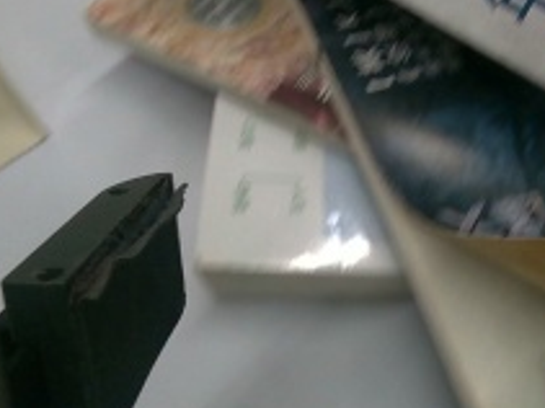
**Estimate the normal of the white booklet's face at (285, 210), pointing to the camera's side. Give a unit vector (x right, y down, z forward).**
x=-0.04, y=-0.51, z=-0.86

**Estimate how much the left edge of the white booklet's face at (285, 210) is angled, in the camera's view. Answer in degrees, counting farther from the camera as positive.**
1

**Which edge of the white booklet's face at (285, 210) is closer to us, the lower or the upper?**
The lower edge

